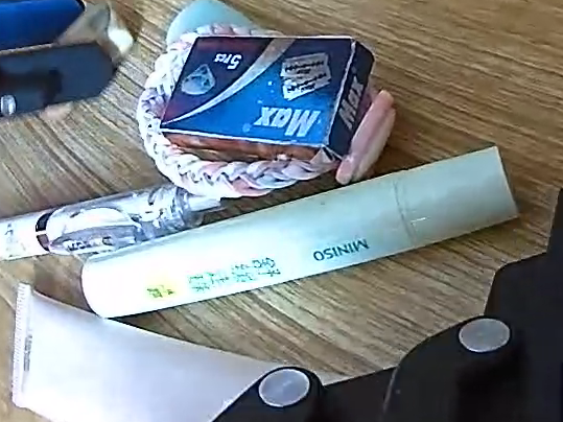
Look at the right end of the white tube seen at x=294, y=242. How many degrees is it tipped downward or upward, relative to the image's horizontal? 15° up
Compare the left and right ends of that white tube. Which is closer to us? Right
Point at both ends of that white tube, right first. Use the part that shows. x=507, y=179 and x=84, y=296
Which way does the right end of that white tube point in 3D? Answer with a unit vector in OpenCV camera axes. [0.90, -0.27, -0.35]
